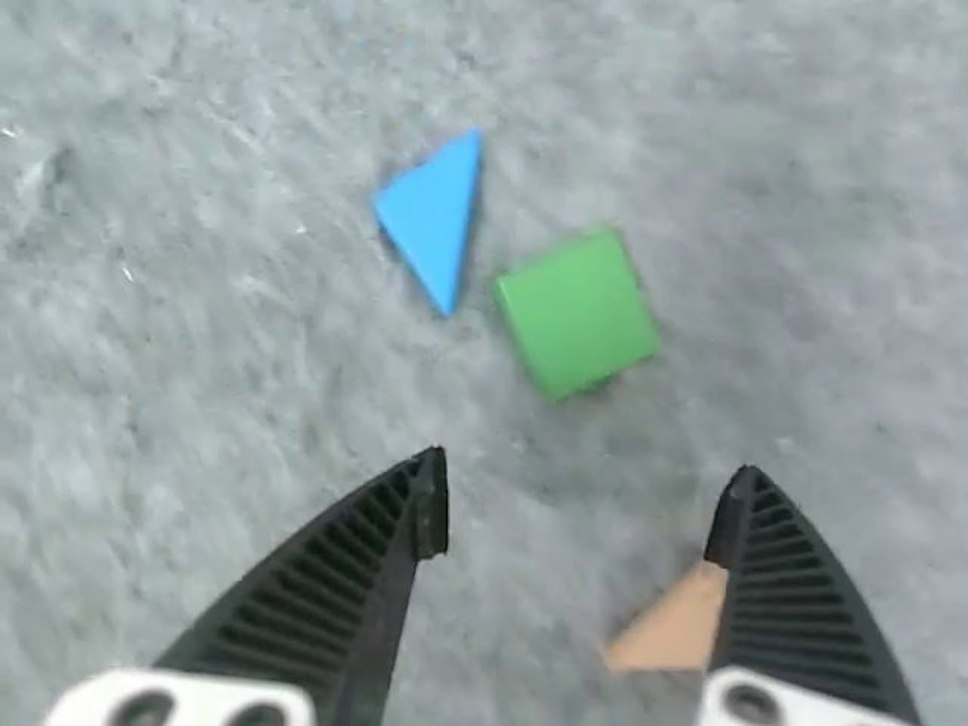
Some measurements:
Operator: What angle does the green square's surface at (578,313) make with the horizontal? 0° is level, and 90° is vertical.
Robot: 0°
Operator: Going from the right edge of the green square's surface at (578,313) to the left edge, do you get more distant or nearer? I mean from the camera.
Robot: Nearer
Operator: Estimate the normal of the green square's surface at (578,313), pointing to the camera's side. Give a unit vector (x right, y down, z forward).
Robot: x=0.17, y=0.05, z=-0.98
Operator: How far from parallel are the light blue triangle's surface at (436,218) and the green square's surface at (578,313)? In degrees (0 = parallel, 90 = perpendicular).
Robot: 1°
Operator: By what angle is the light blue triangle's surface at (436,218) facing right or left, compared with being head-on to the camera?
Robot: 6° right
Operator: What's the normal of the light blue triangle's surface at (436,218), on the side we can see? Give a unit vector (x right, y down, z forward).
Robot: x=0.17, y=0.03, z=-0.99
